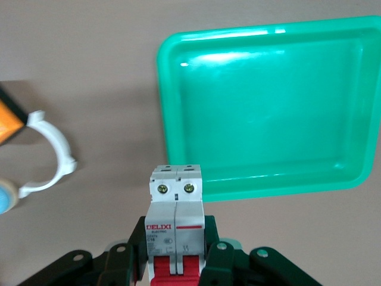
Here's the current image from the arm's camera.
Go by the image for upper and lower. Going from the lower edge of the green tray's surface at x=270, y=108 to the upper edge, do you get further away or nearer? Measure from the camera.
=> nearer
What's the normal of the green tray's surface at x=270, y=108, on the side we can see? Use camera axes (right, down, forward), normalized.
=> x=0.02, y=0.30, z=-0.95
